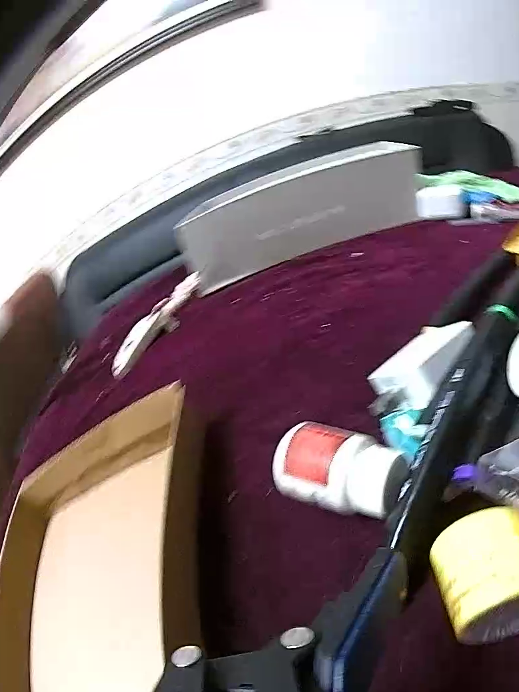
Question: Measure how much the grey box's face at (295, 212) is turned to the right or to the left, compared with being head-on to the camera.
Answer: 2° right

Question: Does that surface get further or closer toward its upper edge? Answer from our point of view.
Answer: closer

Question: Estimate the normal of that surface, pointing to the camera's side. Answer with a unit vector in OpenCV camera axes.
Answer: (0.00, 0.50, -0.86)

